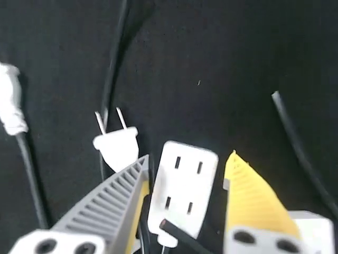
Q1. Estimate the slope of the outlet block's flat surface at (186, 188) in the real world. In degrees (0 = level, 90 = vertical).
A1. 1°

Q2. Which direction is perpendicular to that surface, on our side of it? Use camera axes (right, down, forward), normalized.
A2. x=0.06, y=-0.01, z=-1.00

